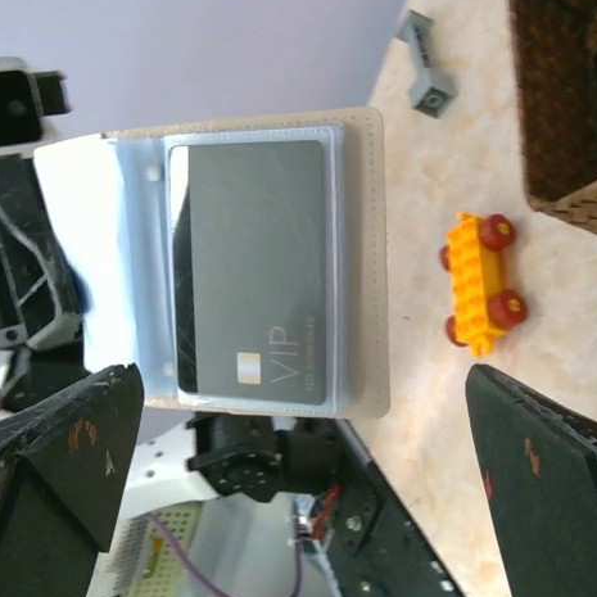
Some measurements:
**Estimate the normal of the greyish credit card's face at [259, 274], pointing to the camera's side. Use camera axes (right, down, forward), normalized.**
[-0.31, 0.18, -0.93]

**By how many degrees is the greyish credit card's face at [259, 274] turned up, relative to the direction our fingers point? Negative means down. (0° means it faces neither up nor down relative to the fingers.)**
39

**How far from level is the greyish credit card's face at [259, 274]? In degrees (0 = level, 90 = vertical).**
52°

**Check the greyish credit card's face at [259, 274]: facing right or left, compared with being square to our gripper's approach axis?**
left

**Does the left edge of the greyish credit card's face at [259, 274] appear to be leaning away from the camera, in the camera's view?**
yes

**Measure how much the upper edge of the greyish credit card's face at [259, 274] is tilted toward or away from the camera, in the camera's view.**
8° toward

